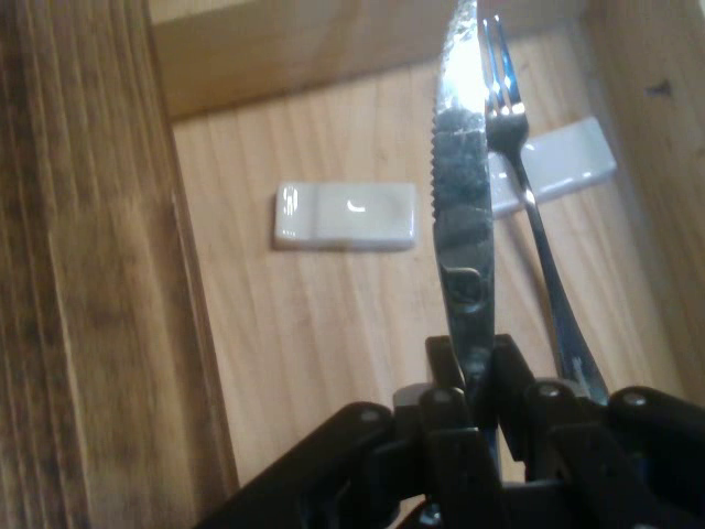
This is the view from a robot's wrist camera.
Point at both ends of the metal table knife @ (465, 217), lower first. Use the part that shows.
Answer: (474, 424) and (456, 0)
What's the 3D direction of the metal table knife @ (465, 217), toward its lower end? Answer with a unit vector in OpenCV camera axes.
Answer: [0.07, 0.99, 0.15]
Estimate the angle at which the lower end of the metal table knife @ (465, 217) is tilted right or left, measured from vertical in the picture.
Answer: 2° right.
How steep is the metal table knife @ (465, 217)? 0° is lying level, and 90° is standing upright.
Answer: 20°.
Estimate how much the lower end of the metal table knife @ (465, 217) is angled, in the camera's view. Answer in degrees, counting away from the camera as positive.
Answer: 6
